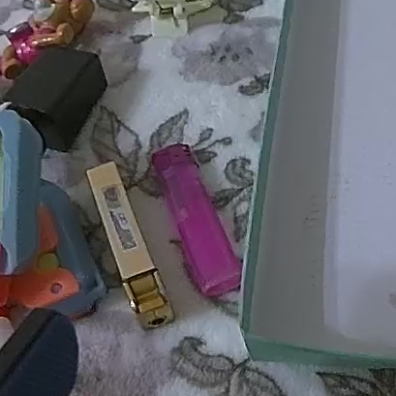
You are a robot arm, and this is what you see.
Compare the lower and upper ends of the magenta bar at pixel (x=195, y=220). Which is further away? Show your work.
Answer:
Ends: upper (x=166, y=146); lower (x=225, y=293)
Axis, lower to upper (right, down, forward): [-0.32, -0.78, 0.54]
Result: The upper end
